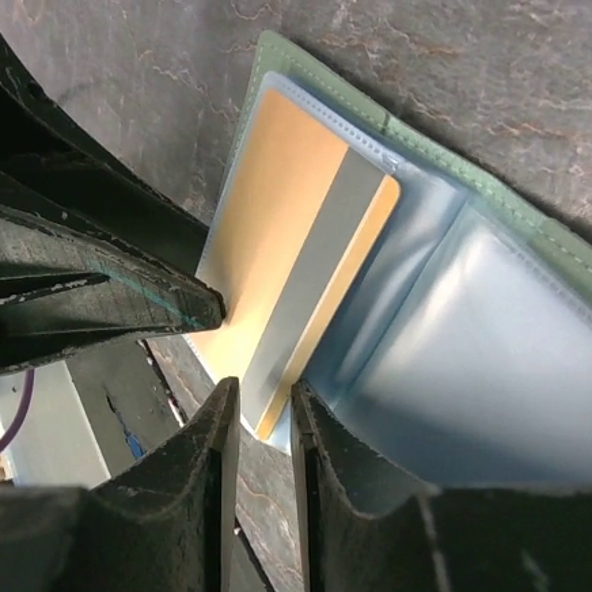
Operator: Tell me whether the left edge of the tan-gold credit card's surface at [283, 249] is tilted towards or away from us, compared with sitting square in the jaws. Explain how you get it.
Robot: Normal (right, down, forward): [-0.77, 0.02, -0.64]
Line between the fingertips: [1.00, -0.01, 0.06]
Result: away from us
